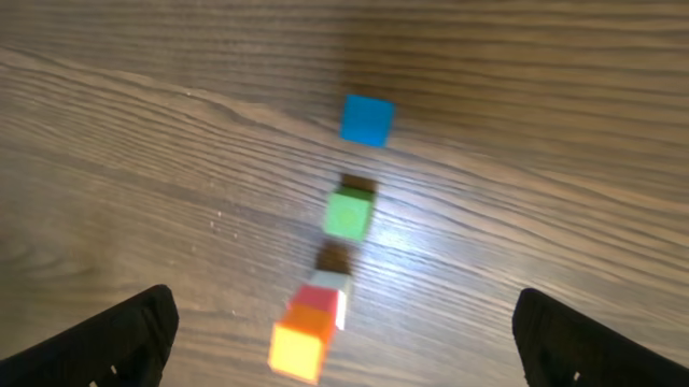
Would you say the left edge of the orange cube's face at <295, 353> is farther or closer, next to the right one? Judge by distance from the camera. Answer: farther
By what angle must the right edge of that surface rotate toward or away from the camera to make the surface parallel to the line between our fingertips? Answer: turn it away from the camera by 12°
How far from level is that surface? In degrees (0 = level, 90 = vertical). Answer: 2°
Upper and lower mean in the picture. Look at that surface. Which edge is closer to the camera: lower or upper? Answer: upper
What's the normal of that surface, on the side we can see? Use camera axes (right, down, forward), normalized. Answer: x=-0.22, y=0.18, z=-0.96
